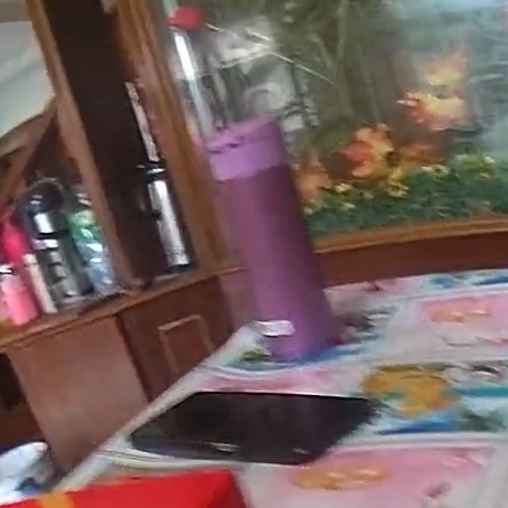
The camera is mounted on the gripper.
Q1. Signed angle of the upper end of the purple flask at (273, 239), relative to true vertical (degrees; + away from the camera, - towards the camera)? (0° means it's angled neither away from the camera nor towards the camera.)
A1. 1

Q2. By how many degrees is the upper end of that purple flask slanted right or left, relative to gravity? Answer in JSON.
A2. {"direction": "left", "degrees": 1}

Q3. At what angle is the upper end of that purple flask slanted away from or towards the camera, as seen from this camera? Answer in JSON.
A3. {"direction": "towards", "degrees": 5}

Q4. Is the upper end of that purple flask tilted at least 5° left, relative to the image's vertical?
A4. yes

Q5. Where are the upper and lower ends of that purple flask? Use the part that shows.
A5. (236, 124) and (308, 358)

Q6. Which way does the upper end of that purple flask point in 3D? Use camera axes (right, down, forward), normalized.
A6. (-0.29, -0.95, -0.09)

